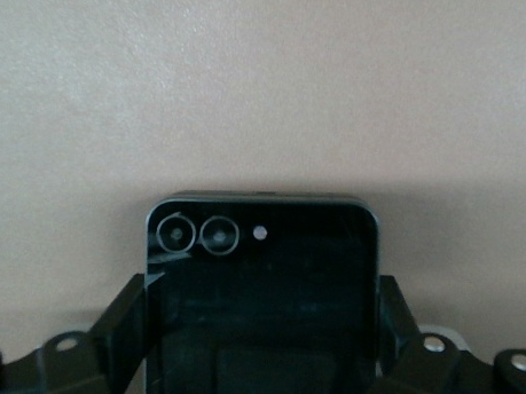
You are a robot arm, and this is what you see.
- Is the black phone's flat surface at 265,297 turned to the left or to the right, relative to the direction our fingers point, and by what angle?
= To the right by 1 degree
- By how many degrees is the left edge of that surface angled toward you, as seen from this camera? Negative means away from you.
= -2
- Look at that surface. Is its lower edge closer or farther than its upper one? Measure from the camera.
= Farther
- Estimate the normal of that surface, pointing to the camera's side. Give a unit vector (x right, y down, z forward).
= (-0.05, 0.13, -0.99)
